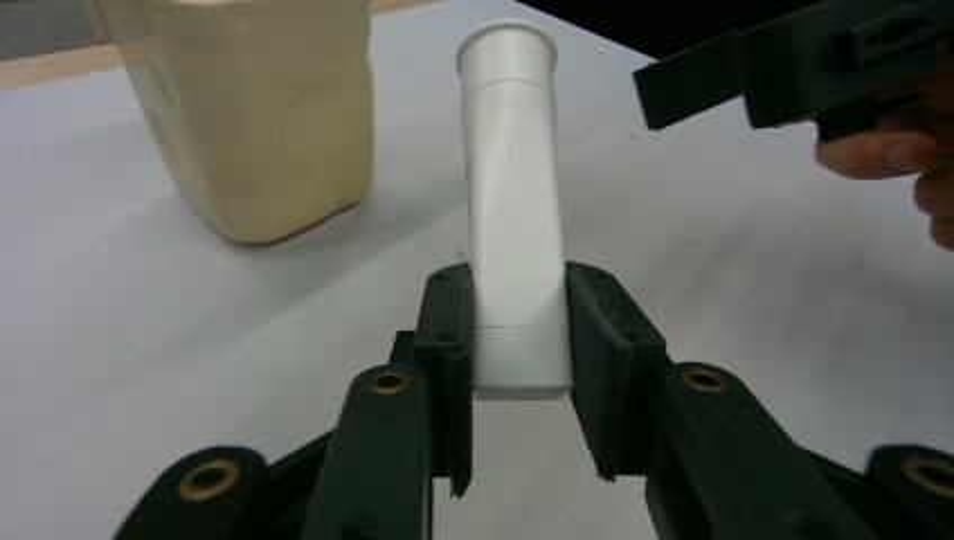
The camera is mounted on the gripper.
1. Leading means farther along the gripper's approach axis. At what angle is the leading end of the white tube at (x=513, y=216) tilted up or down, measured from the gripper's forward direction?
up by 52°
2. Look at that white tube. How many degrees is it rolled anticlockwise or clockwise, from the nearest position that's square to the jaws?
anticlockwise by 3°
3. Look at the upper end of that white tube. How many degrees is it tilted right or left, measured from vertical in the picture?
left by 4°
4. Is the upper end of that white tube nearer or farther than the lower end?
farther
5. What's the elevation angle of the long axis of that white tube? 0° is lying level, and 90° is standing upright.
24°
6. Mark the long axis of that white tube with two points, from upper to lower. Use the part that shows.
(x=500, y=21) and (x=525, y=399)
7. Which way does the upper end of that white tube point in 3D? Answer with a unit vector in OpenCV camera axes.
[-0.04, -0.94, 0.34]
